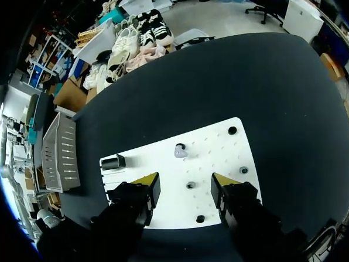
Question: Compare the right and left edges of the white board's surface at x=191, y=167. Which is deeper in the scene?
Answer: Left.

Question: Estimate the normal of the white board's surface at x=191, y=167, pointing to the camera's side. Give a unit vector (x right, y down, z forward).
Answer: x=-0.32, y=-0.18, z=-0.93

